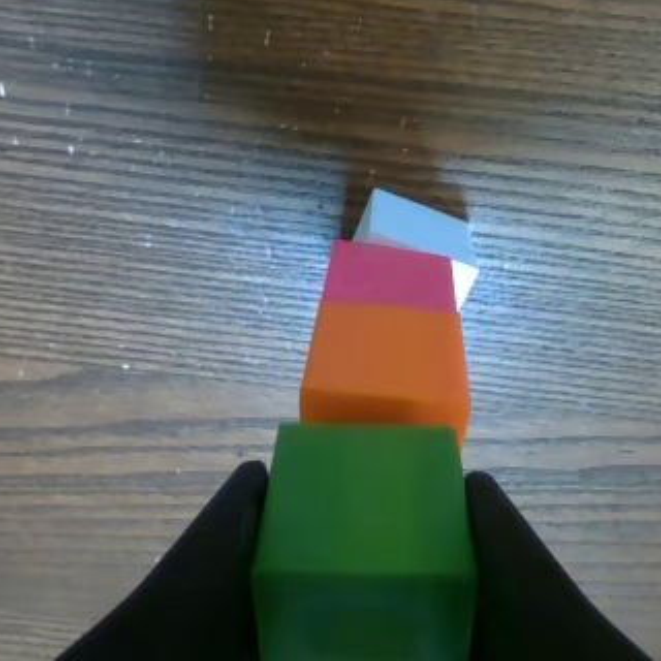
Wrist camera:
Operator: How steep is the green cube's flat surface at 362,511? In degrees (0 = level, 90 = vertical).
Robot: 81°
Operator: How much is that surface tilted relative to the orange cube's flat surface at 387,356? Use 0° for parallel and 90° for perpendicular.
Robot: 4°
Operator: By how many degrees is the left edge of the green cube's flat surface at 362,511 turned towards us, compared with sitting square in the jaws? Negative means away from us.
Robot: -1
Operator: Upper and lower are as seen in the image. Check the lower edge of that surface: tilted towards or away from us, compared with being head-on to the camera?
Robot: towards
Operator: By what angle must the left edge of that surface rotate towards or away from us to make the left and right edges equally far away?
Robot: 0°
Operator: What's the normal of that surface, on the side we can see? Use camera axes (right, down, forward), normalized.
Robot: [-0.03, -0.76, -0.65]
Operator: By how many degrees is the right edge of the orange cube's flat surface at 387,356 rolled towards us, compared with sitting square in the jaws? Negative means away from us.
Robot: -1
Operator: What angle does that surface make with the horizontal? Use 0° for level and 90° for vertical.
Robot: 85°
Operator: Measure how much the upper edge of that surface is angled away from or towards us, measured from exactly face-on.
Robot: 51° away
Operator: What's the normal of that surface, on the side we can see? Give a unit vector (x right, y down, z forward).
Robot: [0.00, -0.80, -0.60]
